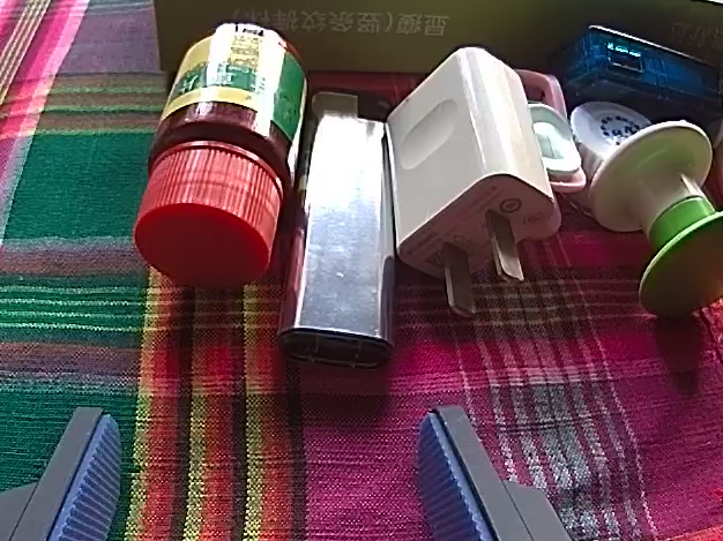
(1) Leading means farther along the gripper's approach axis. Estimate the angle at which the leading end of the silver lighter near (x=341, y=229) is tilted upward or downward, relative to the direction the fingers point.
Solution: upward by 35°
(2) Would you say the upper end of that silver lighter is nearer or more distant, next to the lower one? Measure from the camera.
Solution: more distant
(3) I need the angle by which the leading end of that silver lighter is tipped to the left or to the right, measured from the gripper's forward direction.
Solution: to the right by 9°
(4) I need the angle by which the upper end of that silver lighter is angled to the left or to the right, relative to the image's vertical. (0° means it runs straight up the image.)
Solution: to the right by 4°
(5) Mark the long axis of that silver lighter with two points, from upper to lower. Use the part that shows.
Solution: (x=351, y=93) and (x=330, y=364)
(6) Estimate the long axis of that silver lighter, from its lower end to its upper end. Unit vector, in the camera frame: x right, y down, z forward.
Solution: x=0.04, y=-0.78, z=0.62
